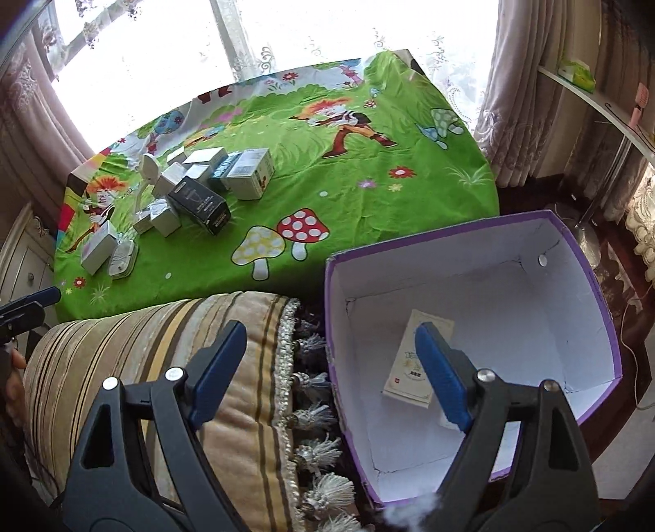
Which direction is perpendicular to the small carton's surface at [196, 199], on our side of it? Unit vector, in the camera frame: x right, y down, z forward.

x=0.07, y=-0.32, z=-0.94

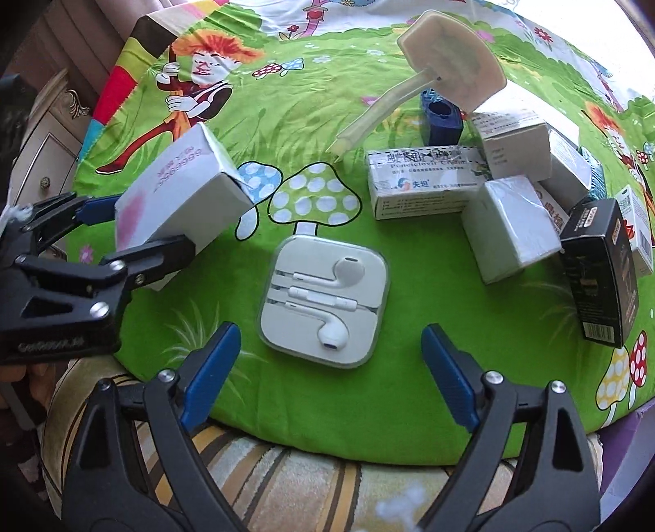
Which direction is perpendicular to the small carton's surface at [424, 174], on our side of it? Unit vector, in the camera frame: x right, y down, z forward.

x=-0.13, y=-0.29, z=-0.95

